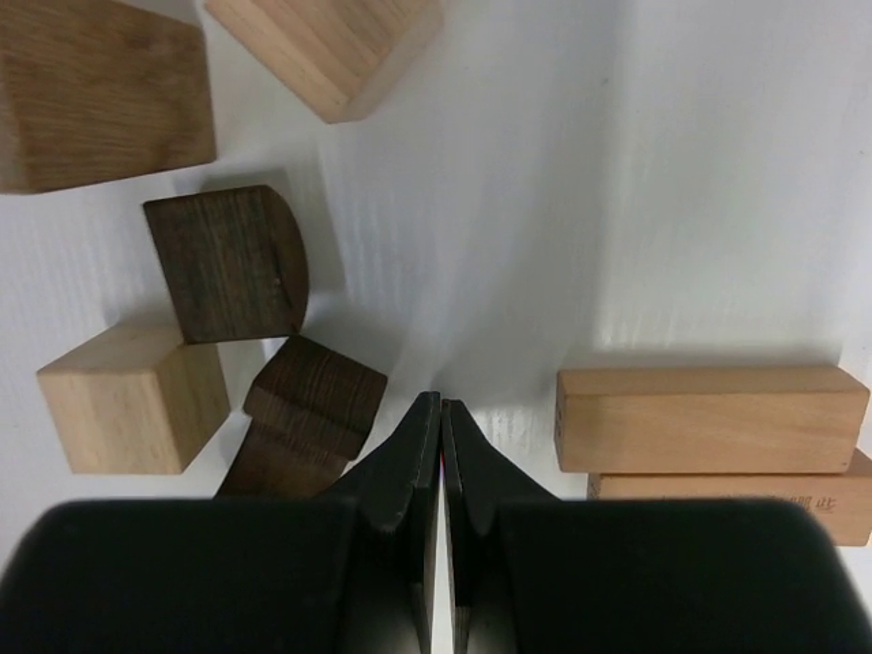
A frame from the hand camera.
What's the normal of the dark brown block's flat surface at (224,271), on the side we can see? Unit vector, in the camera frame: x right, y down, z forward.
x=-0.05, y=0.36, z=-0.93
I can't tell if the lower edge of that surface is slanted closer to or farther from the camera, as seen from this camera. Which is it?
farther
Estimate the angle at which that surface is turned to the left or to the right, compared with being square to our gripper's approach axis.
3 deg left
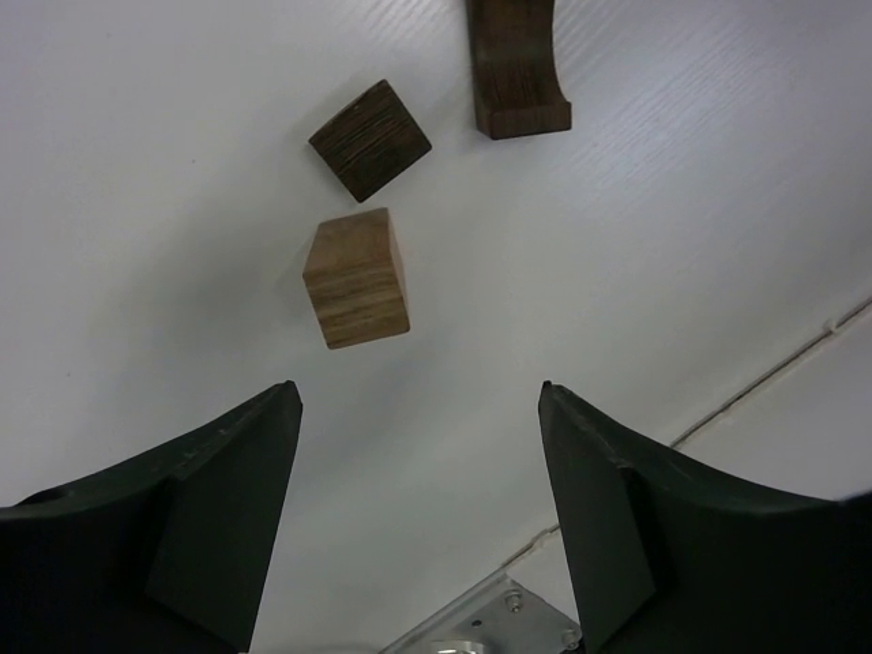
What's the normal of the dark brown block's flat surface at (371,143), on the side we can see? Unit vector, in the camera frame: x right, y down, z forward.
x=0.09, y=0.45, z=-0.89
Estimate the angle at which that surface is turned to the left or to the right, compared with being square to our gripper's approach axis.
6 deg right
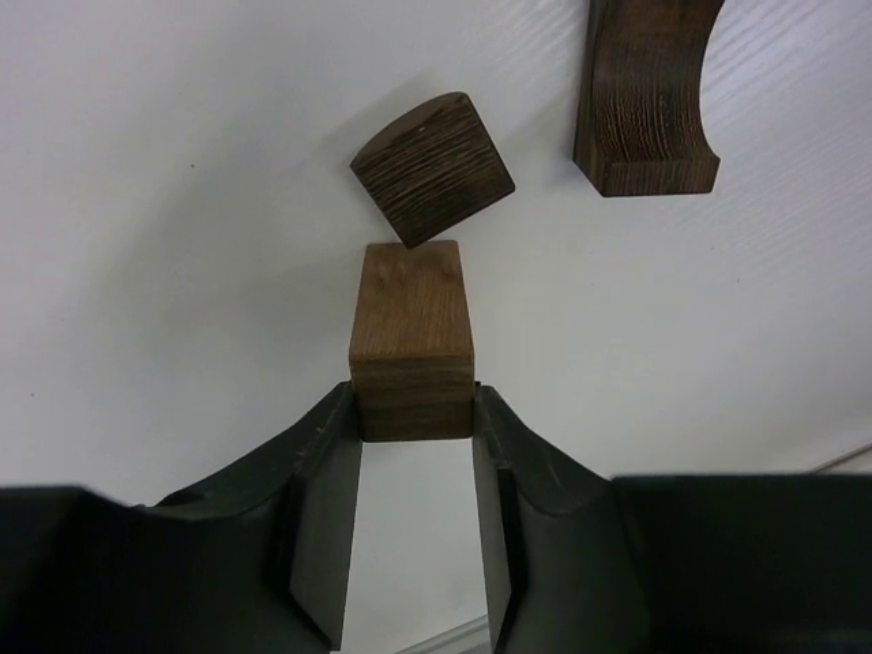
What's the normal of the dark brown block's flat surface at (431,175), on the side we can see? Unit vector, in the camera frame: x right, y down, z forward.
x=0.03, y=0.56, z=-0.83
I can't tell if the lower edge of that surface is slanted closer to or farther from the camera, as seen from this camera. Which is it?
farther
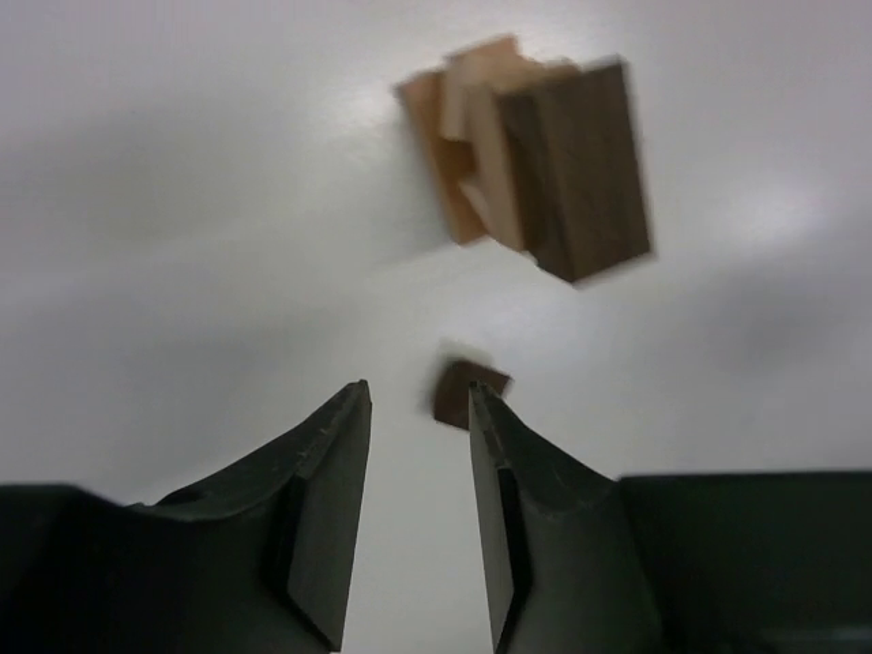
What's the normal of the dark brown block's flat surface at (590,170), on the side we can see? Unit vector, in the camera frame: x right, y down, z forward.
x=0.21, y=0.32, z=-0.92
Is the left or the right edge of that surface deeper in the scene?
right
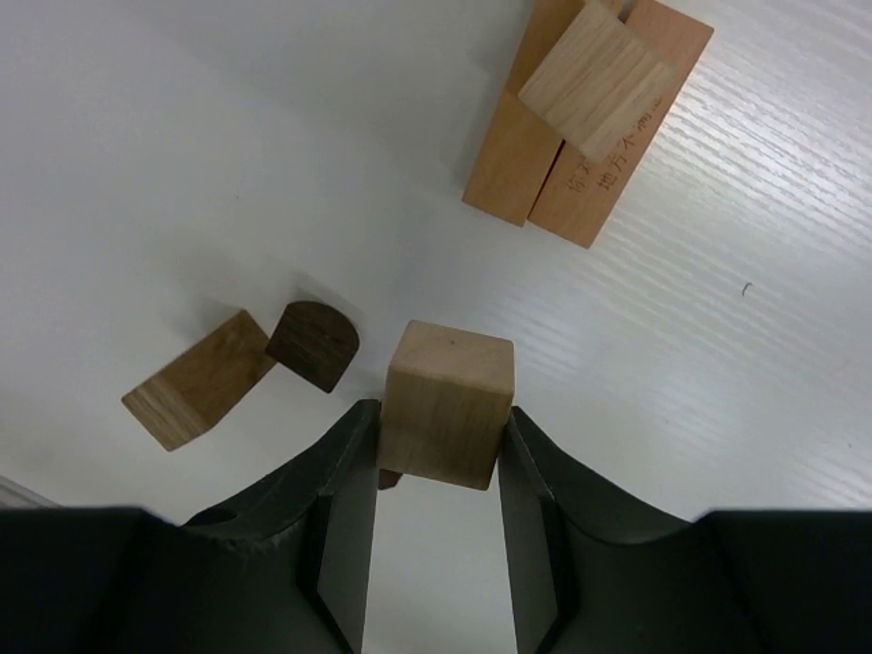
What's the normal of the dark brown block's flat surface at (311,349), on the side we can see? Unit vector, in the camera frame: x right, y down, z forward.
x=-0.22, y=0.44, z=-0.87
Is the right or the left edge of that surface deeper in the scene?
left
